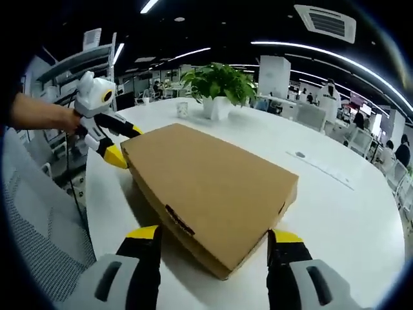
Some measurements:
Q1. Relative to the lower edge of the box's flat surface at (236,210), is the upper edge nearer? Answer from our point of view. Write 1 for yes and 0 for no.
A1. 0

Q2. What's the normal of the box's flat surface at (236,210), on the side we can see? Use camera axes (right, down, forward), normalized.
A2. (-0.10, -0.85, -0.52)

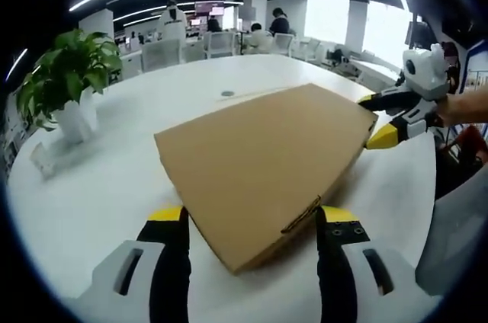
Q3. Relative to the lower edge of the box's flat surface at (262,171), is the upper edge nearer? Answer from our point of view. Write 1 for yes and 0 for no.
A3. 0

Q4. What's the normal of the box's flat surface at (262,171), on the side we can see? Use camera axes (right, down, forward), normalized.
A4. (0.01, -0.67, -0.74)

